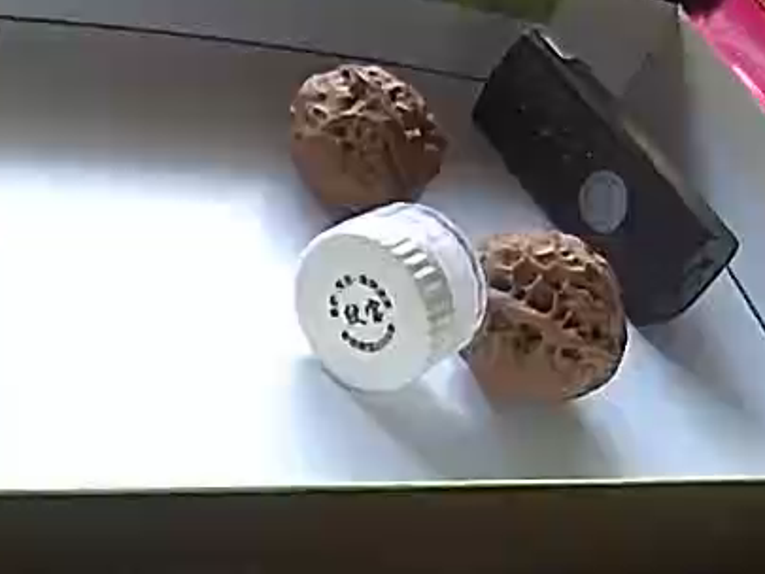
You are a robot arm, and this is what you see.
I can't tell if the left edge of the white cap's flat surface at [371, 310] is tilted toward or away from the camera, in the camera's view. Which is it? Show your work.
Normal (right, down, forward): x=-0.53, y=0.28, z=-0.80
Result: Away.

